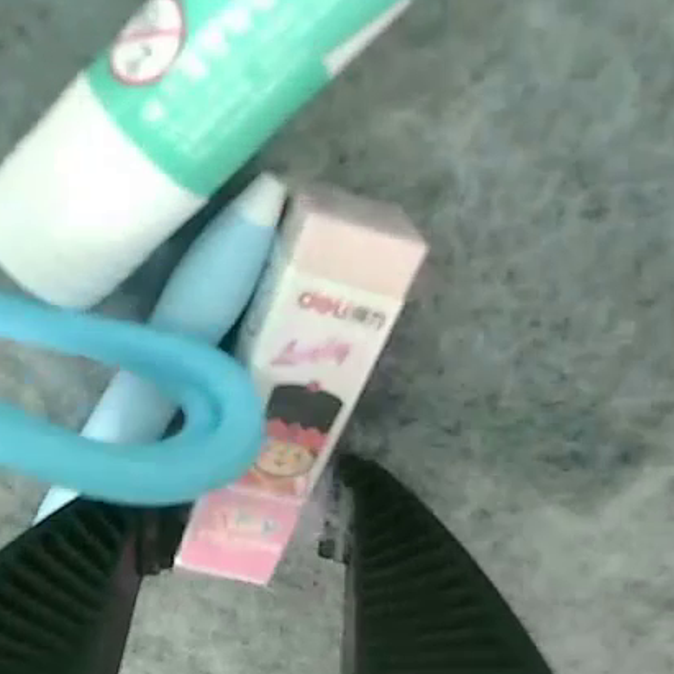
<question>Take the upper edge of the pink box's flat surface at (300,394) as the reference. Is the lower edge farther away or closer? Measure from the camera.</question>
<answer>Farther away.</answer>
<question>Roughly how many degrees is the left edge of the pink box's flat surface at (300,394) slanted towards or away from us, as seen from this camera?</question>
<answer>Towards by 5°.</answer>
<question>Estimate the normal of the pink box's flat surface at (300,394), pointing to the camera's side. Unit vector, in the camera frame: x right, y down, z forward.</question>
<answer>(0.11, 0.51, -0.85)</answer>
